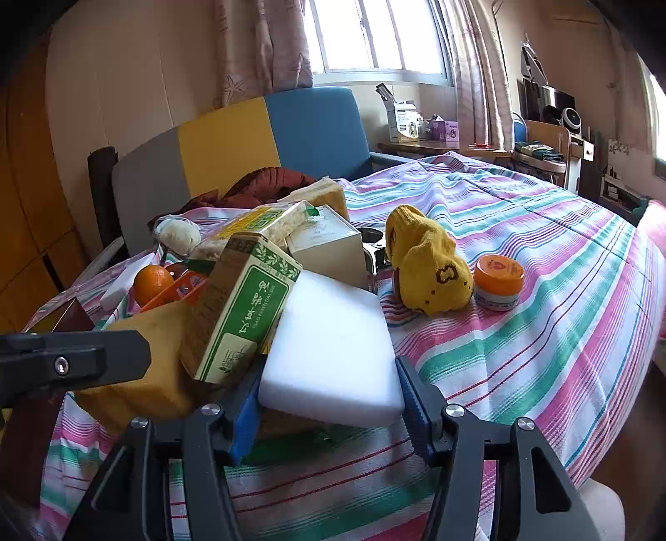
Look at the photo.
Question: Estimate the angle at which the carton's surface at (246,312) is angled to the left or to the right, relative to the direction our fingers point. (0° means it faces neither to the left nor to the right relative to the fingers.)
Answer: 44° to the right

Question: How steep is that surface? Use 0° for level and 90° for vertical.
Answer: 78°

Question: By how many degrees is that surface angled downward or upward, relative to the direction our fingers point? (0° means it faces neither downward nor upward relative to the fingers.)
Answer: 4° upward

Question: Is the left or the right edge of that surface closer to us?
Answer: the left edge

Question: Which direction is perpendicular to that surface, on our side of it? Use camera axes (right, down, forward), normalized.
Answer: (0.70, 0.08, -0.70)

